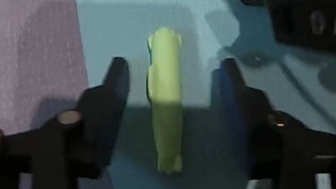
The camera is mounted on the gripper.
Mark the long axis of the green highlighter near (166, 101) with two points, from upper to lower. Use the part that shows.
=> (163, 27) and (169, 174)
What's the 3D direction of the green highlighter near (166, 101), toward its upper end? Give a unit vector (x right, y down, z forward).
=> [-0.04, -0.98, 0.18]
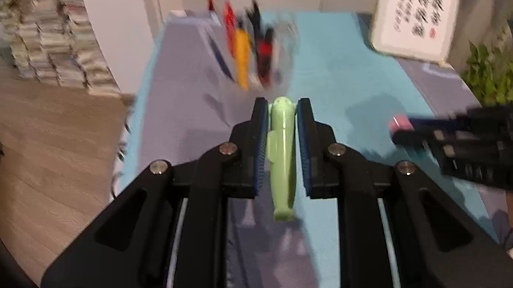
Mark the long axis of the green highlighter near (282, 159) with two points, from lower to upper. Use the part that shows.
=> (285, 221) and (280, 96)
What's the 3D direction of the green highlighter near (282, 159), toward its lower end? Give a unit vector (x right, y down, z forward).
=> [-0.01, 0.97, -0.22]
